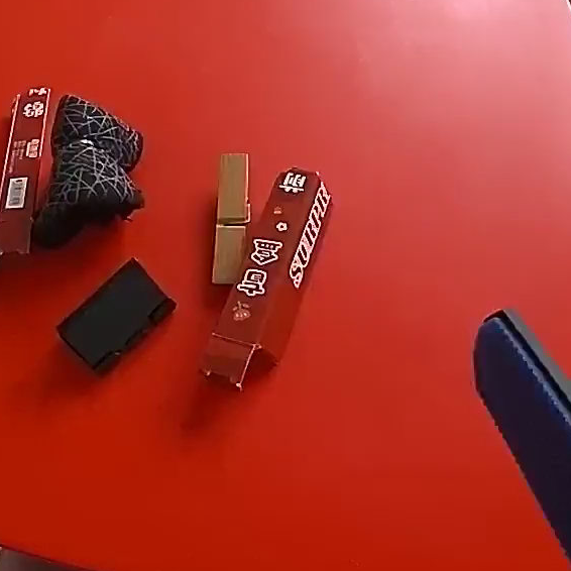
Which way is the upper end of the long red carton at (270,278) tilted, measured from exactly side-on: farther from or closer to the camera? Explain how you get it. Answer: Ends: upper (305,170); lower (233,385)
Axis, lower to upper (right, down, forward): [0.27, -0.85, 0.45]
Result: farther
